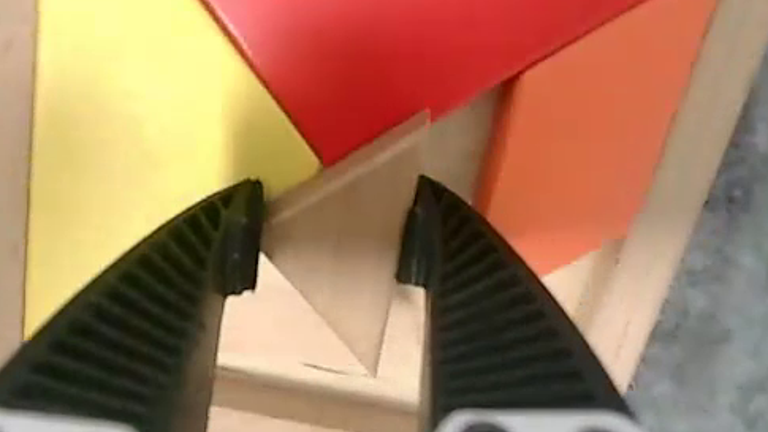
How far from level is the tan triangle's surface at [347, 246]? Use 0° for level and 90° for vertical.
4 degrees

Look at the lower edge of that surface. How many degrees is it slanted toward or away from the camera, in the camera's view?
28 degrees away

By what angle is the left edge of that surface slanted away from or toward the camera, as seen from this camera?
4 degrees away

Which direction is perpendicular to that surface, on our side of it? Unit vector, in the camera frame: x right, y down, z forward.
(-0.01, 0.44, -0.90)

